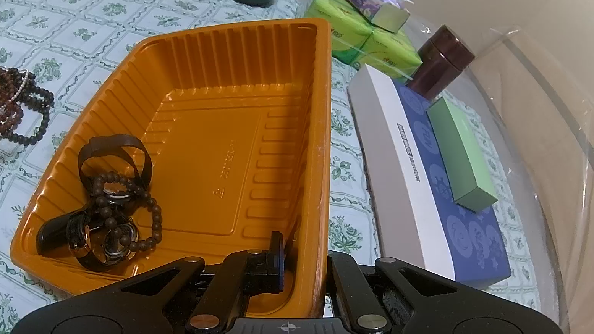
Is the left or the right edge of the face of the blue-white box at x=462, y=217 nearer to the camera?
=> The left edge.
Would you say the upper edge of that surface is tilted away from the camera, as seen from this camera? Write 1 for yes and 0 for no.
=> 1
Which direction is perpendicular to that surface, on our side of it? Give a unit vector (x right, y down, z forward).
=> x=0.47, y=-0.52, z=-0.71
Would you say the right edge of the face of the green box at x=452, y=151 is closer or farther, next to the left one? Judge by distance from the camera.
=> Closer.
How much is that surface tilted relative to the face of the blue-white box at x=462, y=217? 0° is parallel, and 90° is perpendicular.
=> 84 degrees.
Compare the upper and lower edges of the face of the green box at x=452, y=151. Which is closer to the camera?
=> The lower edge.
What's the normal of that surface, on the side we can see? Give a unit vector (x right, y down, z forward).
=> x=-0.83, y=-0.36, z=-0.43
